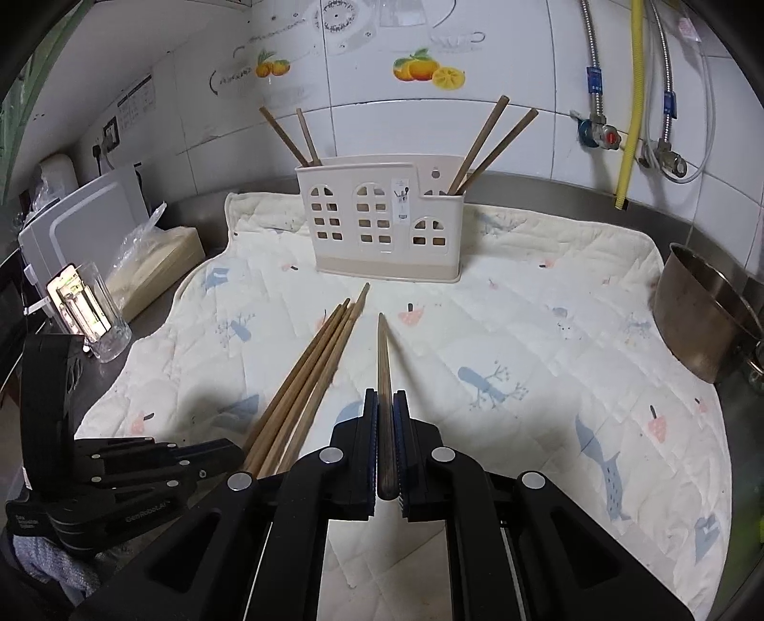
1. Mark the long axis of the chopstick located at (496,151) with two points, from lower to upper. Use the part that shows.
(456,195) and (536,109)
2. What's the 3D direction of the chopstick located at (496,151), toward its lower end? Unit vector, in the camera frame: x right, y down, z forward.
(-0.39, 0.38, 0.84)
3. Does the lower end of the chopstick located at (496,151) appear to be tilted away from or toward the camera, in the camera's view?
away
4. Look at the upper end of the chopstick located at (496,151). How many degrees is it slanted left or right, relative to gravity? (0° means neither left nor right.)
37 degrees right
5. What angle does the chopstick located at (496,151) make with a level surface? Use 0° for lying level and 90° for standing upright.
51 degrees
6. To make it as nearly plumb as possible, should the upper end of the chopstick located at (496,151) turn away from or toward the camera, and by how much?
turn it 18 degrees away from the camera
